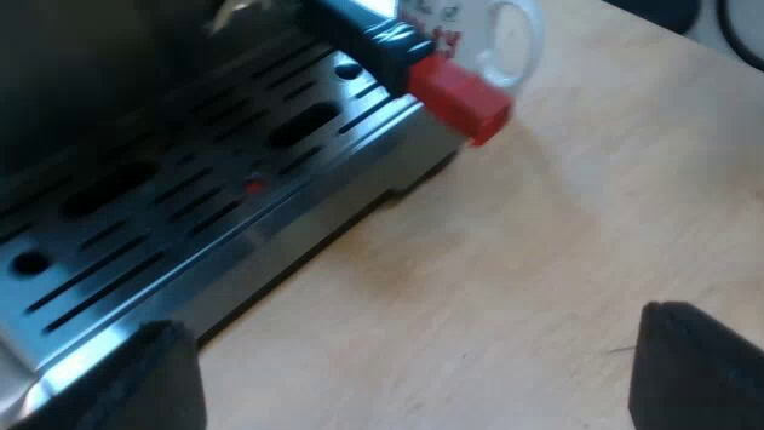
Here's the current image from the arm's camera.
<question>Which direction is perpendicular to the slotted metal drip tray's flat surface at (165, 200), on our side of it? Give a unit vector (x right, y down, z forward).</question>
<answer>(0.06, -0.69, -0.72)</answer>
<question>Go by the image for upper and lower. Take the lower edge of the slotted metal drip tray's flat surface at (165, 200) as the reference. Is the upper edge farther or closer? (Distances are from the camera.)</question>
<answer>Farther</answer>
